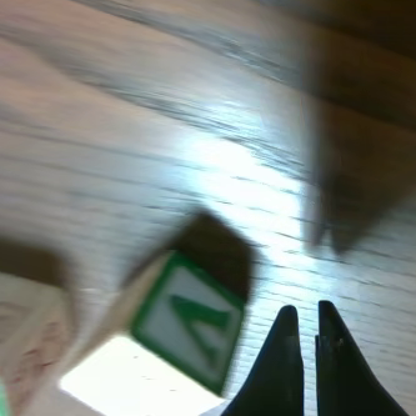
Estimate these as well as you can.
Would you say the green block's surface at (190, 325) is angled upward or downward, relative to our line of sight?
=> Up
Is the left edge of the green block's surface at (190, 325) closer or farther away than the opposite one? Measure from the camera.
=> Closer
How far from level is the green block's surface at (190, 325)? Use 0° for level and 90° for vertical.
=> 82°
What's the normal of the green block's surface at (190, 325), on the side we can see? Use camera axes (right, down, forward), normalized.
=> (0.52, -0.48, -0.71)
